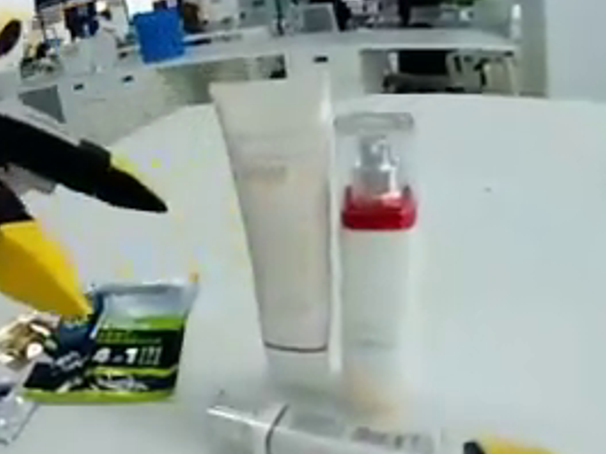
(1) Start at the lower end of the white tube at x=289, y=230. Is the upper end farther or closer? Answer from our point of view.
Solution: Closer.
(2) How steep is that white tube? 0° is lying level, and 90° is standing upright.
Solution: 87°.
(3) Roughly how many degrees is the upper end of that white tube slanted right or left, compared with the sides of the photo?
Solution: 5° left.
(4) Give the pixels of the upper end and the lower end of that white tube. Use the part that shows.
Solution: x=271, y=76 and x=299, y=385
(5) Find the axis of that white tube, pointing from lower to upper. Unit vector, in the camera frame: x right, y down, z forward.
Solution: x=-0.07, y=-0.92, z=-0.39
